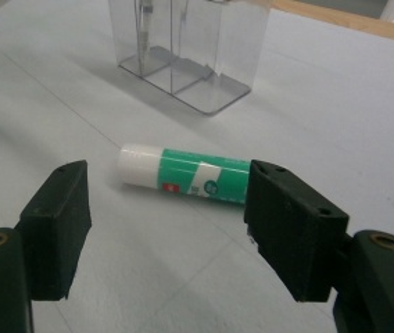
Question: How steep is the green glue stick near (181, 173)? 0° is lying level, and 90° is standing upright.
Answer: 1°

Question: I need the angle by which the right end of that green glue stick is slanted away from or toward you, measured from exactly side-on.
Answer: 6° toward me

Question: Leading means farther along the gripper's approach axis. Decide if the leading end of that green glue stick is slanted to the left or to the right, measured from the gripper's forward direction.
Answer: to the left

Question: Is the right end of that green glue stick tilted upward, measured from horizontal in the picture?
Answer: no

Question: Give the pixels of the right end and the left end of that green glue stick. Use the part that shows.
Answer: (247, 185) and (119, 161)

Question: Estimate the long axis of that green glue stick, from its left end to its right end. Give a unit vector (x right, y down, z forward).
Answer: x=0.98, y=0.18, z=-0.06

